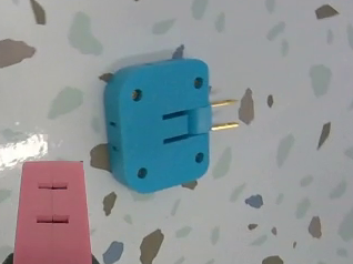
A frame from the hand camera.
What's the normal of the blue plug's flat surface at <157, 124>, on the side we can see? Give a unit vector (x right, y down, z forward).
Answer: (0.58, 0.16, -0.80)
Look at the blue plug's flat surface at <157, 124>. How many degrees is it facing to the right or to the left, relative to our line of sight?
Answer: 34° to the right
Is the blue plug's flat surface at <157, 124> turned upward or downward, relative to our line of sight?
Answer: downward
